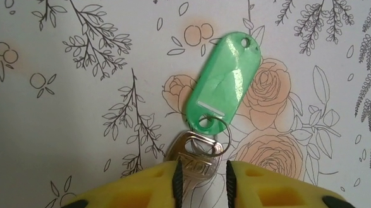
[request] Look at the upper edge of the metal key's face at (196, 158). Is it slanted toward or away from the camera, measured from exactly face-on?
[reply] toward the camera
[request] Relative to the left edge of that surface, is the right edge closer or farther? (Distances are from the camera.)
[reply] farther
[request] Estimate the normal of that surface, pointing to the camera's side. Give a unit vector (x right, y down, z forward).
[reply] (0.21, 0.19, -0.96)
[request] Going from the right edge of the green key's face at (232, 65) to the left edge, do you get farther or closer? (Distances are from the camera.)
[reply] closer
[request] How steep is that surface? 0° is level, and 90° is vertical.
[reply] 5 degrees
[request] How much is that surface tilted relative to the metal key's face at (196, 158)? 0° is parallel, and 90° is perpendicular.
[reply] 6 degrees
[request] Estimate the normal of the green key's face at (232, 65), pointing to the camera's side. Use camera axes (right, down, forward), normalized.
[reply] (0.17, 0.10, -0.98)
